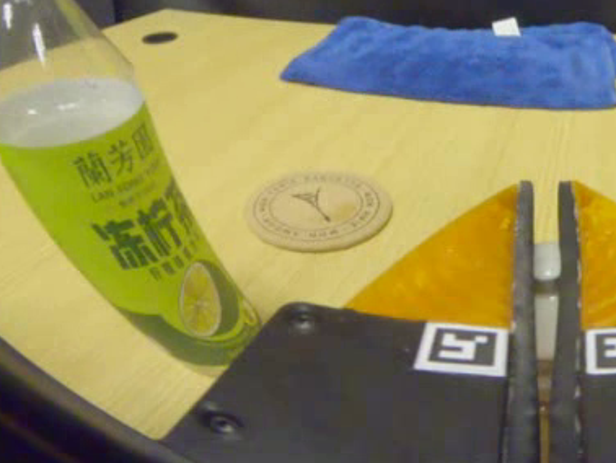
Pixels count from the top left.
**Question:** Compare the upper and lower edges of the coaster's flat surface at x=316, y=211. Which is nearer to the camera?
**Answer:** Lower.

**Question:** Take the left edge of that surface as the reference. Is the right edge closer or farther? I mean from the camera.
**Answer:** Closer.

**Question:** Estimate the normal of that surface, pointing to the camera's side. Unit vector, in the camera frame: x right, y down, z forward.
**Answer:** [-0.21, -0.78, -0.59]

